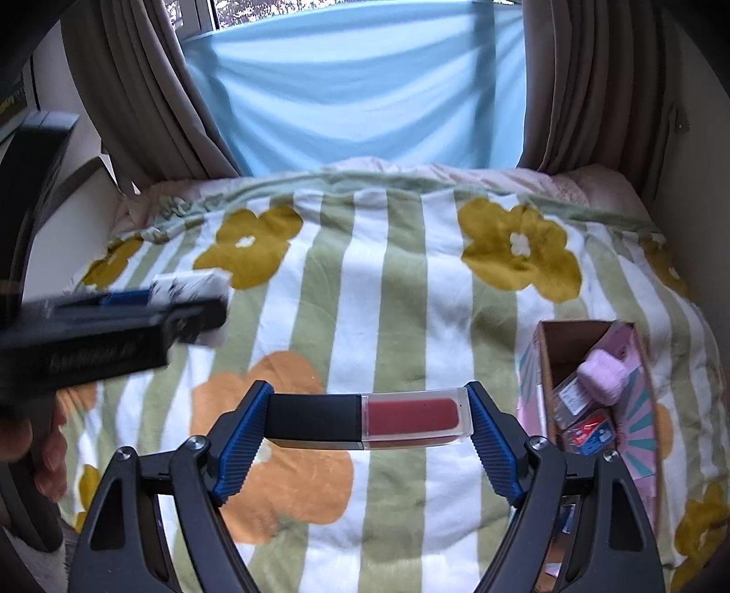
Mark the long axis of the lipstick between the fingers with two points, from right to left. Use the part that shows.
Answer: column 471, row 414 and column 264, row 420
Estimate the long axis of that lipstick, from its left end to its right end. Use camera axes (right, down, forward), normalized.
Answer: x=1.00, y=-0.05, z=-0.04
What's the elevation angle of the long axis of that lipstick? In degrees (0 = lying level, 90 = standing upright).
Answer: 1°
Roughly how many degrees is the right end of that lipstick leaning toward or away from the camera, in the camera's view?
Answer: toward by 3°
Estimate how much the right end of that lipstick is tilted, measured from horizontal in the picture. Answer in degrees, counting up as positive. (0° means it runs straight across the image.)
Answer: 2
